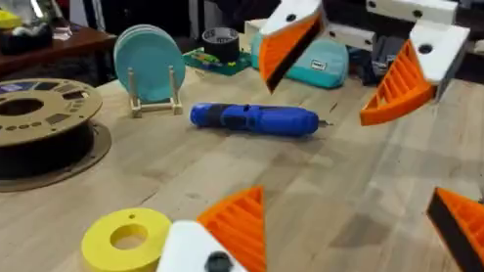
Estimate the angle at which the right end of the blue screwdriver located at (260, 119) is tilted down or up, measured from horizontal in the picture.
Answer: Down by 5°.
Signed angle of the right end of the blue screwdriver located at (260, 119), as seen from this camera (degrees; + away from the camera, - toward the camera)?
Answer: -6
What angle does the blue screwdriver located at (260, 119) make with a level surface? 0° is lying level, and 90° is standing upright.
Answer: 2°.
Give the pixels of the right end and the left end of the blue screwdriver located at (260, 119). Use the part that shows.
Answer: (328, 125) and (191, 114)
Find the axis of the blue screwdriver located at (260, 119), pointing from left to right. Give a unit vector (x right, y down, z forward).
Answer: x=0.99, y=0.08, z=-0.15
